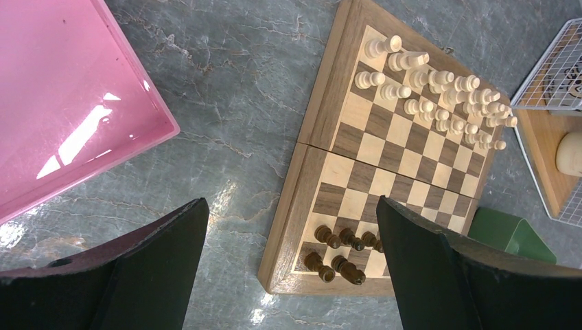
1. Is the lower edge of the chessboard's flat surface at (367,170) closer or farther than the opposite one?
farther
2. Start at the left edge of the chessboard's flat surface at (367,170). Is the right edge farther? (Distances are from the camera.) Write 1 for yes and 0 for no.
1
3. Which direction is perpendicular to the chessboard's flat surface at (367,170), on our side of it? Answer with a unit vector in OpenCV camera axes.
[0.44, 0.18, -0.88]
